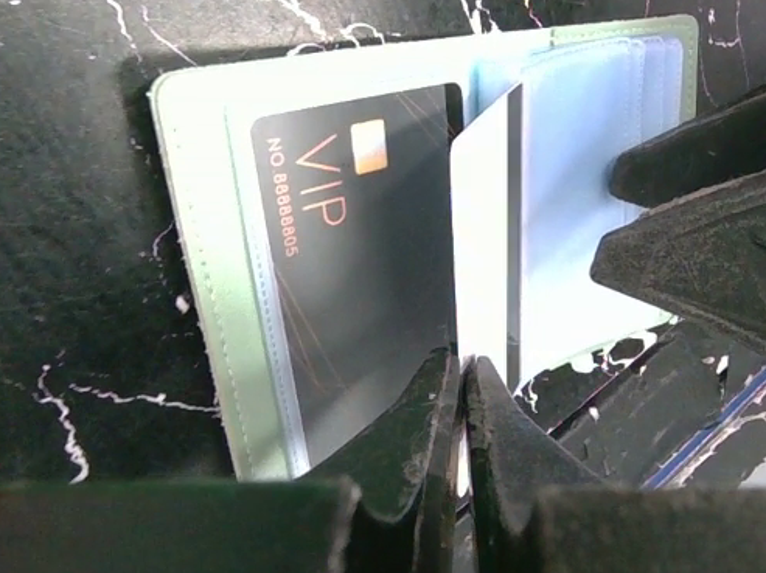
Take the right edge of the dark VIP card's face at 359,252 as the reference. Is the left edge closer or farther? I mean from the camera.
Closer
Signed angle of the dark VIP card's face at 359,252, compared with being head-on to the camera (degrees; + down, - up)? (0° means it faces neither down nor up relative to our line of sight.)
18
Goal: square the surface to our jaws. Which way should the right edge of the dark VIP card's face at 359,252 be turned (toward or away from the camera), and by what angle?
Turn it toward the camera by 37°
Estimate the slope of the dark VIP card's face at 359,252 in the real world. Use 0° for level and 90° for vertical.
2°
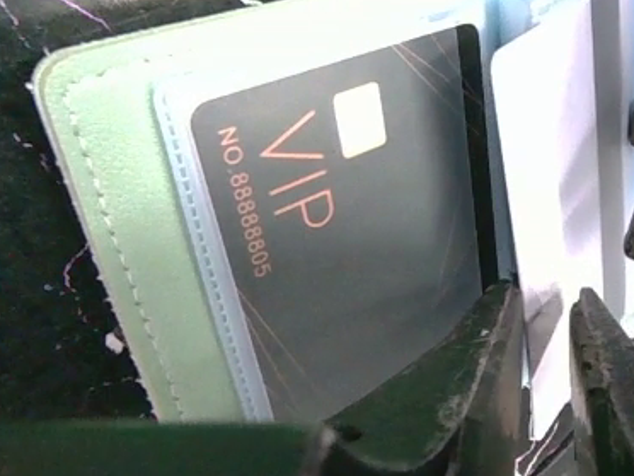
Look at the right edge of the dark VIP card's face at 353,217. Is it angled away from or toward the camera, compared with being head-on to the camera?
Away from the camera
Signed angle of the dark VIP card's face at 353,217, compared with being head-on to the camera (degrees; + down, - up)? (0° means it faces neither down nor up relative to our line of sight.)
20
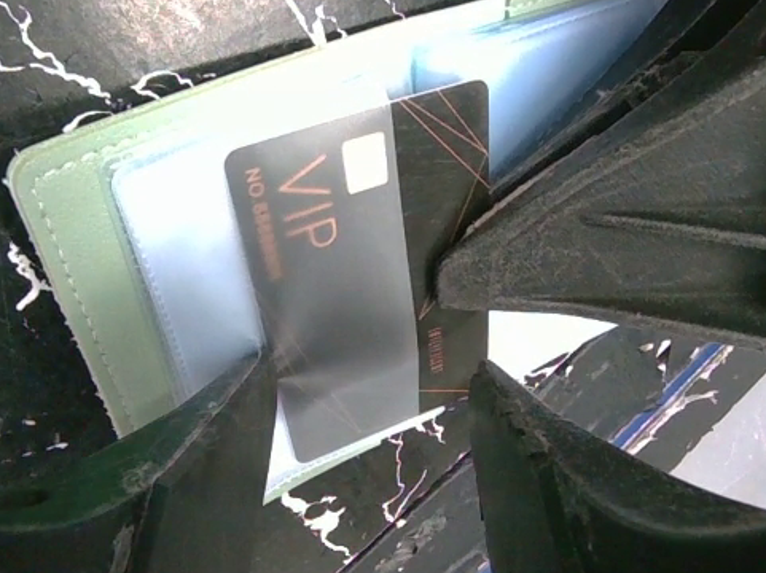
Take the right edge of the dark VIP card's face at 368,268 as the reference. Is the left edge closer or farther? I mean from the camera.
Closer
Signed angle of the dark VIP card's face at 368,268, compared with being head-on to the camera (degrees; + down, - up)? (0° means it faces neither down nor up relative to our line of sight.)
29
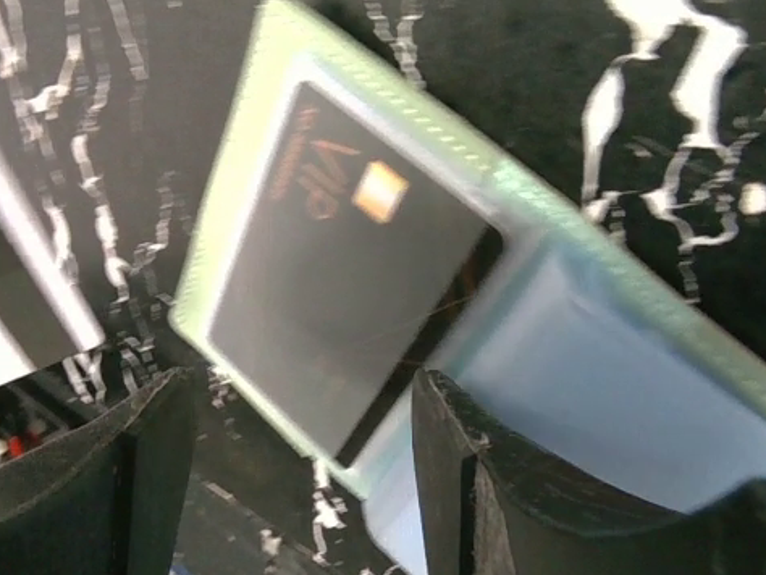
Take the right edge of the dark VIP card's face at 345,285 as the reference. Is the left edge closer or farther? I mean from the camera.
Farther
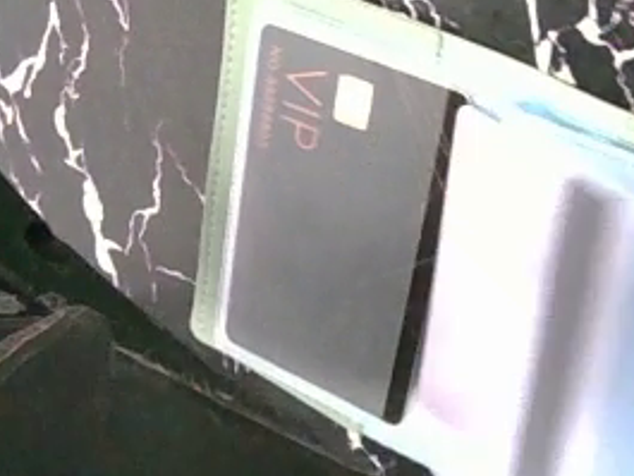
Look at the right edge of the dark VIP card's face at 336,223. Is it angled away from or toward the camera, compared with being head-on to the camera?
Toward the camera
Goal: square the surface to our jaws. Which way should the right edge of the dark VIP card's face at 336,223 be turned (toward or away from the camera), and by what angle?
Turn it away from the camera by 32°
